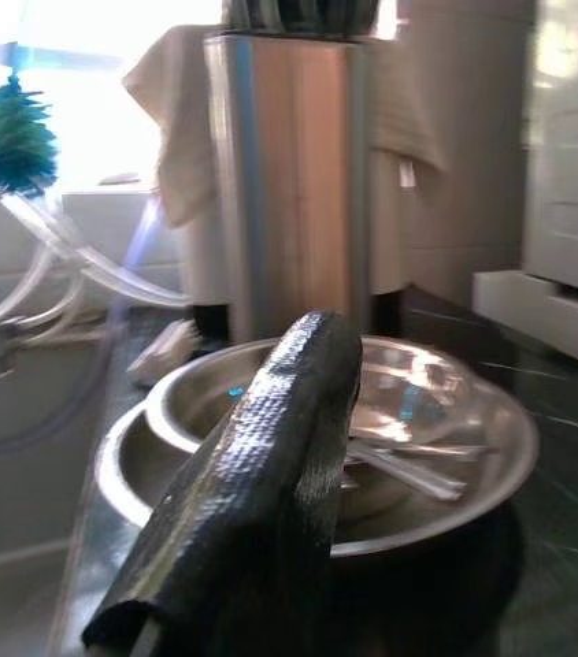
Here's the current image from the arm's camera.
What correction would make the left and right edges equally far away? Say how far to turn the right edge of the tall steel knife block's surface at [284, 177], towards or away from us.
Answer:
Turn it away from us by 10°.
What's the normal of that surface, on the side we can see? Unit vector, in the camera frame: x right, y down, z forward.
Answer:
x=-0.16, y=0.26, z=-0.95
